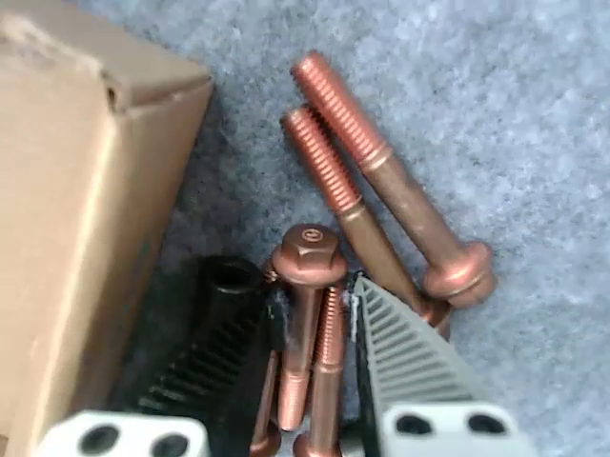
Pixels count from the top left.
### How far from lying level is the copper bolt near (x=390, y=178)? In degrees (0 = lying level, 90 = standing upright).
7°

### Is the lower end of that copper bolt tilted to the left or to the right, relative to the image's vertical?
right

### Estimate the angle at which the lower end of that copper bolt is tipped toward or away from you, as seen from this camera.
14° away

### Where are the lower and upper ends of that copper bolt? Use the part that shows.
(x=479, y=301) and (x=303, y=57)

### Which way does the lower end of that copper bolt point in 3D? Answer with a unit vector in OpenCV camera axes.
(0.61, 0.77, 0.19)

